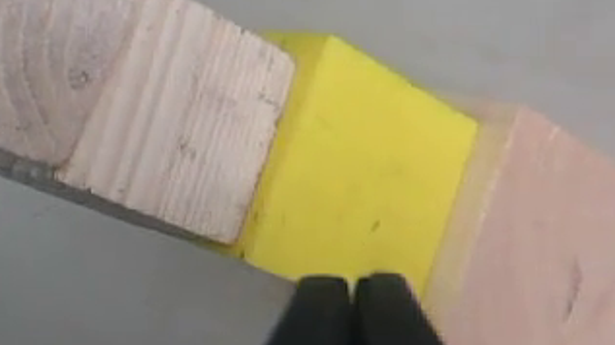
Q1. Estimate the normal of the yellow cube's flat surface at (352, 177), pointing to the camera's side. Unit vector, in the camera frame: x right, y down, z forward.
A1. (0.56, 0.19, -0.81)

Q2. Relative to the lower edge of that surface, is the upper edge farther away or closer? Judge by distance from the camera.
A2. closer

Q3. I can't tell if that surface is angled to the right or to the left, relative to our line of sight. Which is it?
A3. right

